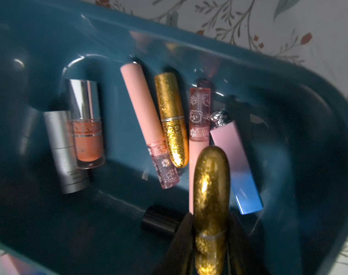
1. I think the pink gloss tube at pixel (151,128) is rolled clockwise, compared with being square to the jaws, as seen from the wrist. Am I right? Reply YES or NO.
NO
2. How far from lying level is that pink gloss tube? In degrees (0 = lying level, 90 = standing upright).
1°.
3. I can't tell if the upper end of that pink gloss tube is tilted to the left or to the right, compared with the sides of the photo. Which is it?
Left.
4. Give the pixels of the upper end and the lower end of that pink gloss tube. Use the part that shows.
(129,63) and (170,187)
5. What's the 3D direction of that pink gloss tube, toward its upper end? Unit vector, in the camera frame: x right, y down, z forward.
[-0.31, -0.95, -0.07]
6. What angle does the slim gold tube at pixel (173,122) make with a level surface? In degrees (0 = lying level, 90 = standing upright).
2°.
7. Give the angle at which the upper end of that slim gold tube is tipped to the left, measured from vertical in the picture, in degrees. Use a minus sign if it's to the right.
12
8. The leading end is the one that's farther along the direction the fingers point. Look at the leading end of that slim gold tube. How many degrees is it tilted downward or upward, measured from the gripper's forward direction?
Up by 69°.
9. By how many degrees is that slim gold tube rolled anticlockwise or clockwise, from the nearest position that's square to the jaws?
Anticlockwise by 12°.
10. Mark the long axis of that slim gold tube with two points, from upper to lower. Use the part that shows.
(163,73) and (182,167)
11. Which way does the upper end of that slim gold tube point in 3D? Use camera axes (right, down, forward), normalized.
[-0.21, -0.97, -0.07]
